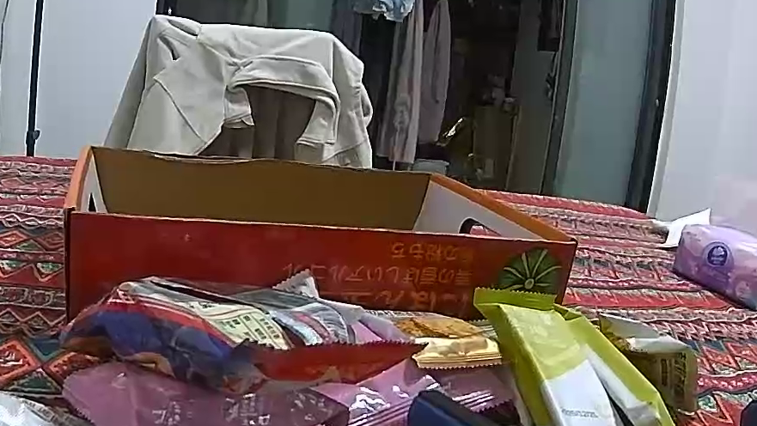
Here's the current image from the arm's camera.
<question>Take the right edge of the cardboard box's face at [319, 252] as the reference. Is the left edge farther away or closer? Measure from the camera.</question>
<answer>Closer.</answer>
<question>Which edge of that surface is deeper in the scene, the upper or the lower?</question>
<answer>The lower edge.</answer>
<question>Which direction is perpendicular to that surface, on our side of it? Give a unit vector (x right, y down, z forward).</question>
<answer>x=0.37, y=0.29, z=-0.88</answer>
